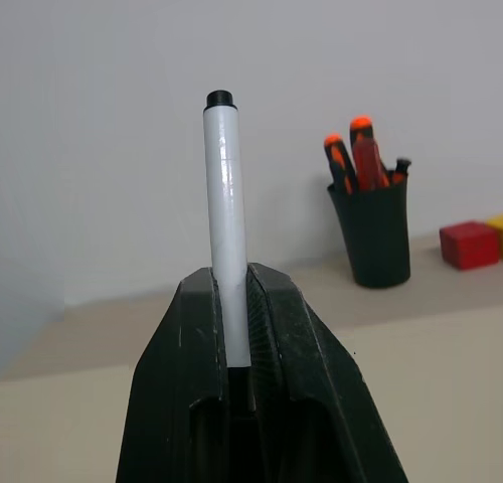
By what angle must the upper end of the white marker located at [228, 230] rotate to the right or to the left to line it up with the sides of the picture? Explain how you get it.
Ends: upper [218, 90]; lower [237, 367]
Result: turn it right by 4°
